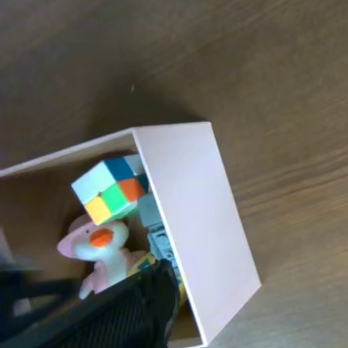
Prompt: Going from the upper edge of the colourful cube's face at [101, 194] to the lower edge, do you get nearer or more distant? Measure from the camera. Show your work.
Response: Normal (right, down, forward): [-0.53, 0.19, -0.82]
Result: more distant

